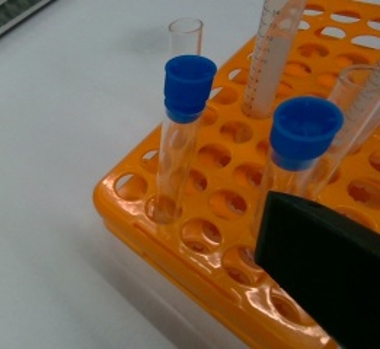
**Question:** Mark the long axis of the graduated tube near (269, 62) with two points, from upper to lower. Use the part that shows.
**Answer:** (285, 0) and (254, 117)

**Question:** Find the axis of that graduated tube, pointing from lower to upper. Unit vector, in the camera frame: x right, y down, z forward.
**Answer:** x=0.03, y=-0.58, z=-0.82

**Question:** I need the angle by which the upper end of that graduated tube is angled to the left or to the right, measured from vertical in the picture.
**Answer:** Right by 15°.

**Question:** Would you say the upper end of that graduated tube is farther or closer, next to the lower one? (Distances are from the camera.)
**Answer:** Closer.

